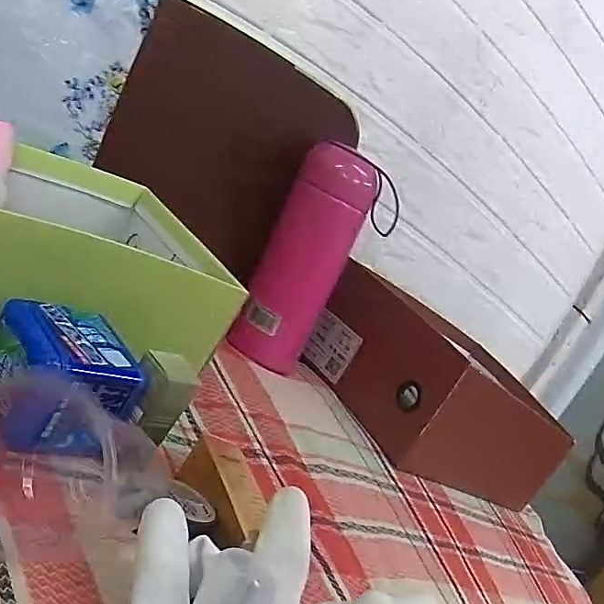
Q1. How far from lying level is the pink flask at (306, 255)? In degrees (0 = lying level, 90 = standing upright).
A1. 83 deg

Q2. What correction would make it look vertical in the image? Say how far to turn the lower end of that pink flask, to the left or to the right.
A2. turn it to the right by 24 deg

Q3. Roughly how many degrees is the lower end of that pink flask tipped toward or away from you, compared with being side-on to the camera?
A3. away from me by 4 deg

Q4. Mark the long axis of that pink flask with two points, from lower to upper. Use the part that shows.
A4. (256, 363) and (352, 148)

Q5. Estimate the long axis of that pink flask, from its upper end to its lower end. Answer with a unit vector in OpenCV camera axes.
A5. [-0.45, 0.88, 0.14]

